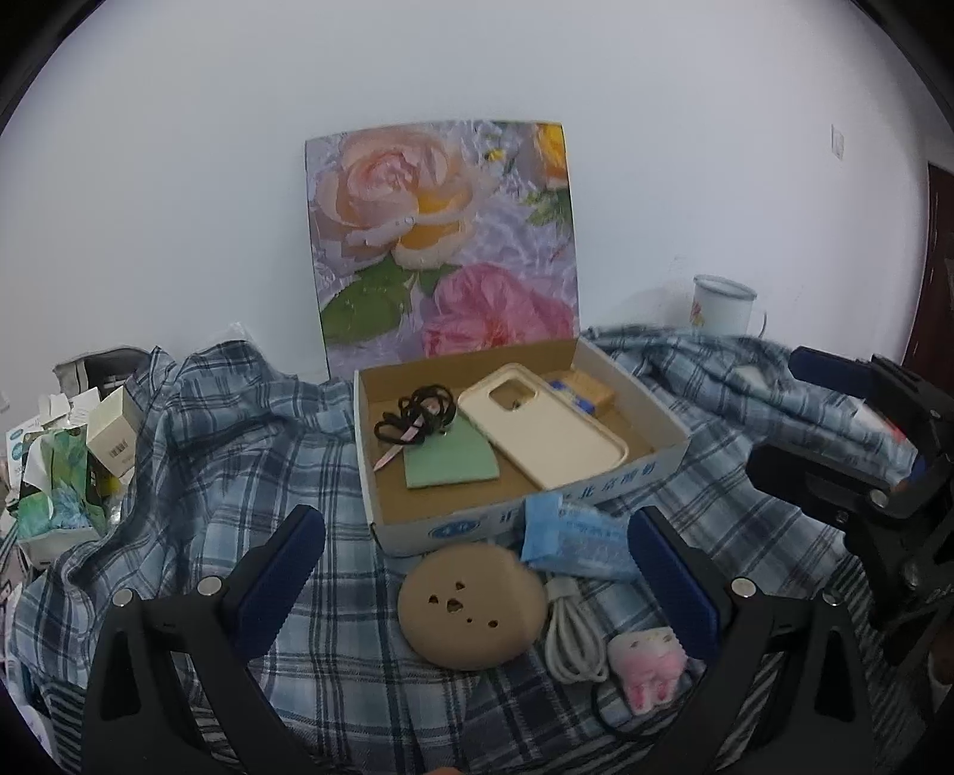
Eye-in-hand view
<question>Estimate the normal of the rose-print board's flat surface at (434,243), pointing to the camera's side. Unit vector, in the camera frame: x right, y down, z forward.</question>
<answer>(0.18, 0.28, -0.94)</answer>
